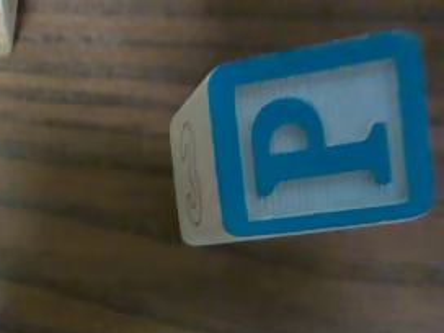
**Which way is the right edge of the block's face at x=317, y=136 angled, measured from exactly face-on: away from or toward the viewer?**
away

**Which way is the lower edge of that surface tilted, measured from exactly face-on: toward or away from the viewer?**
toward

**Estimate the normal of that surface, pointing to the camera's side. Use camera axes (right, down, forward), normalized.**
x=0.24, y=-0.16, z=-0.96

